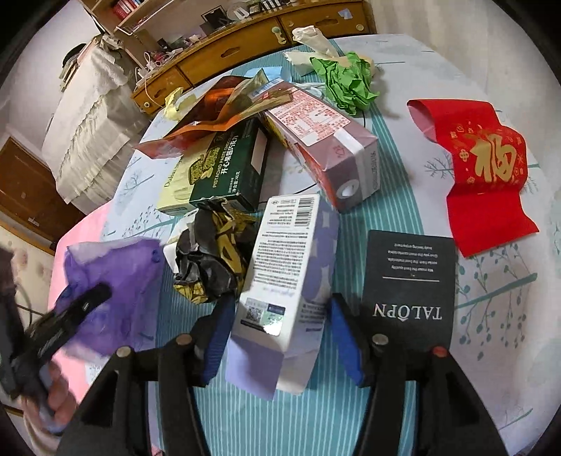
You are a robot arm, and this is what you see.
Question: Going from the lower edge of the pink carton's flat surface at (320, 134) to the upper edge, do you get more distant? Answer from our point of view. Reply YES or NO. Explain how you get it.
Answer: Normal (right, down, forward): x=-0.40, y=-0.38, z=-0.83
Result: YES

